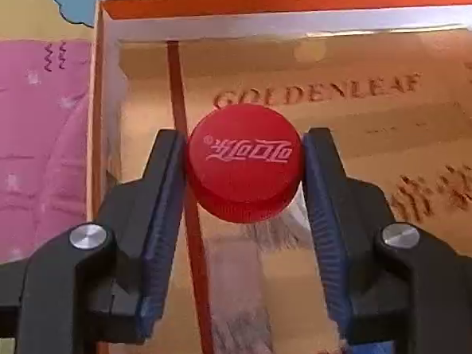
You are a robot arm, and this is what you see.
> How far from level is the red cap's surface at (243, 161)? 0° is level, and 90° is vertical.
9 degrees
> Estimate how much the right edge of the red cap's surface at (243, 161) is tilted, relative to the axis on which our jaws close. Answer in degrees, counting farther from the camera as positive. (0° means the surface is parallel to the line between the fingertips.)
-2
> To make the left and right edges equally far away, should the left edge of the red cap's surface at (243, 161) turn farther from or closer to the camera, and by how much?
Turn it 2 degrees closer to the camera
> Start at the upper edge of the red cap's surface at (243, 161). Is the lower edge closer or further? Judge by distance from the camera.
Closer
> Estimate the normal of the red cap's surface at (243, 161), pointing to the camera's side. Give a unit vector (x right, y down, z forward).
x=-0.04, y=-0.39, z=-0.92
